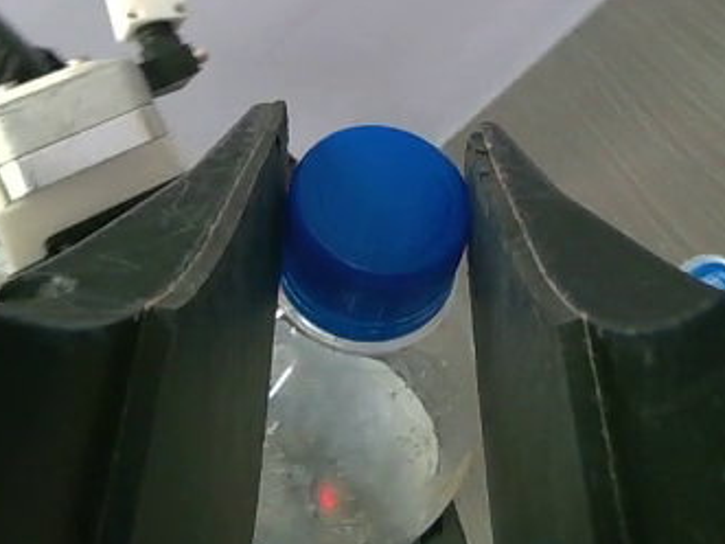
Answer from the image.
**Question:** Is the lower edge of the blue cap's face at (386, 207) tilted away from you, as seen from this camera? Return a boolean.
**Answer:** False

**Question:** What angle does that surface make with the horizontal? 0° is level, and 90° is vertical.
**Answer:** 49°

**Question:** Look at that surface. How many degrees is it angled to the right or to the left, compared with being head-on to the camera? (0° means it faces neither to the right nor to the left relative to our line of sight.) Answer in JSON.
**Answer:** {"direction": "right", "degrees": 7}

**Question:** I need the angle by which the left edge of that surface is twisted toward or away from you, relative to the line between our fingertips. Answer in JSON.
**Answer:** {"direction": "toward", "degrees": 6}

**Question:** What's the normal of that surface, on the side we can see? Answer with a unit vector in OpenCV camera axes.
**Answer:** [0.09, -0.41, -0.91]

